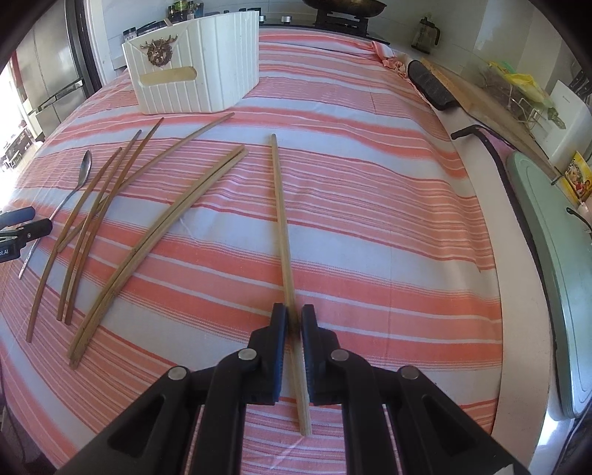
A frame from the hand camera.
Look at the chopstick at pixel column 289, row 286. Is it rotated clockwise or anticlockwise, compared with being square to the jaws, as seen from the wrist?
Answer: Anticlockwise
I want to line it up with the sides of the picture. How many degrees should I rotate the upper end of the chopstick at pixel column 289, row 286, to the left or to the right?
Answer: Turn it 6 degrees to the right
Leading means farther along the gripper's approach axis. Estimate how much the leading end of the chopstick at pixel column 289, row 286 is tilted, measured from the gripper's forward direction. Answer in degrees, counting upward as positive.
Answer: 48
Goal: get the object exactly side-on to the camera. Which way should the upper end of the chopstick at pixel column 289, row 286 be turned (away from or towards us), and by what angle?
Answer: Turn it 30 degrees towards us
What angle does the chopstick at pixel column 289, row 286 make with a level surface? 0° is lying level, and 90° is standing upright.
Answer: 0 degrees
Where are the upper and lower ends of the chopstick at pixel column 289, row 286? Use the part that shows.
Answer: column 272, row 134 and column 307, row 435
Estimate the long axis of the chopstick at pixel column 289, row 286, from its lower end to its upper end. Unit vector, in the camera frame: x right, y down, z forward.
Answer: (-0.12, -0.86, 0.50)
